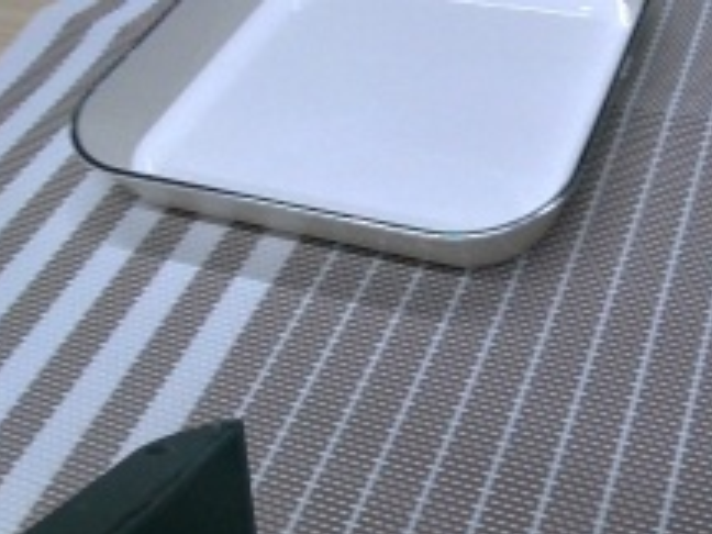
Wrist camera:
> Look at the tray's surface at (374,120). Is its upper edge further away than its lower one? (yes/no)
yes
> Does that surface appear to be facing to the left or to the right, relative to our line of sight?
left
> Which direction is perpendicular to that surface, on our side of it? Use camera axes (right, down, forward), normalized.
x=-0.24, y=-0.65, z=-0.72
